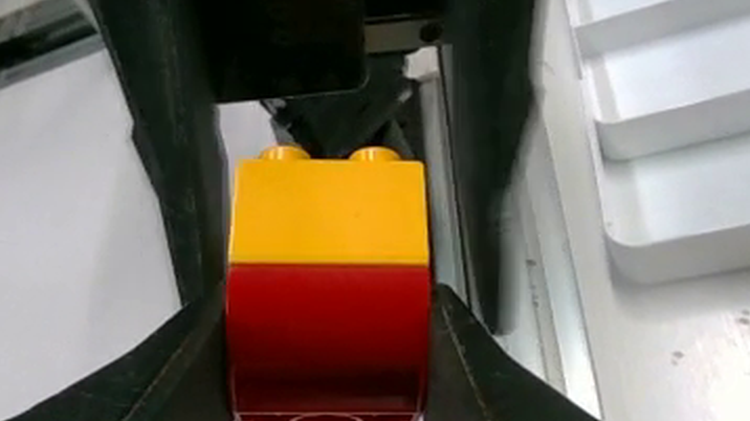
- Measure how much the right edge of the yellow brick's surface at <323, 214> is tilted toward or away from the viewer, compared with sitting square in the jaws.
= 2° away.
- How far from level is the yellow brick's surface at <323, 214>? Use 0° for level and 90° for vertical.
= 27°.
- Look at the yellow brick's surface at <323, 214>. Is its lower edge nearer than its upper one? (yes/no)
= Yes.
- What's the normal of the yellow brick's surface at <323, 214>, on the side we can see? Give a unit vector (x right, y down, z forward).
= [0.05, -0.47, -0.88]
